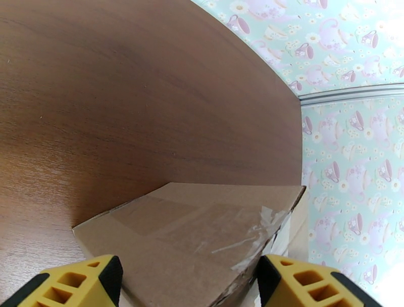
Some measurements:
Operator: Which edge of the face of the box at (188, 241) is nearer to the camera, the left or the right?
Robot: right
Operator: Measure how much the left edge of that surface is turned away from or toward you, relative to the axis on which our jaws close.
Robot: 16 degrees away
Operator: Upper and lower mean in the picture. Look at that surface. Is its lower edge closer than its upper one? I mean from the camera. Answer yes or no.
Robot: yes
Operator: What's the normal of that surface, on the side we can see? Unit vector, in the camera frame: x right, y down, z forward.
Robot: [-0.25, -0.95, -0.16]
